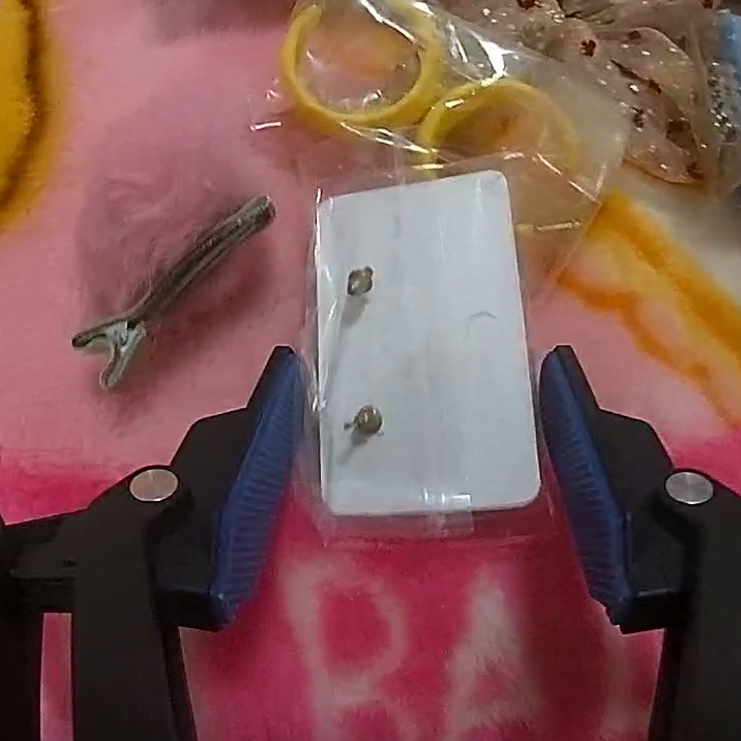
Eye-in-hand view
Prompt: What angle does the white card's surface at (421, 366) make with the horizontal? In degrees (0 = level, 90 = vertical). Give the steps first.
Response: Normal (right, down, forward): x=-0.17, y=-0.26, z=-0.95
Up: x=0.08, y=-0.25, z=-0.96
Result: 14°.

